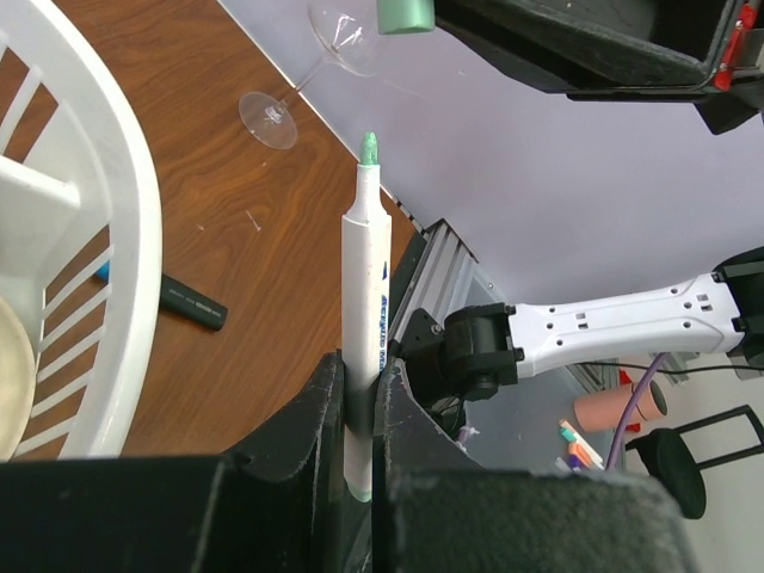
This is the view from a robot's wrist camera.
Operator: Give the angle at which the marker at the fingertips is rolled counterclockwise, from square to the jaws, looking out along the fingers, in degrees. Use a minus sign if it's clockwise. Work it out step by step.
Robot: Ends: upper (369, 133); lower (358, 501)
Axis, lower to upper (right, down, forward): (0.04, -0.95, -0.32)
Fingers: (0.00, -0.74, 0.67)
Result: -2
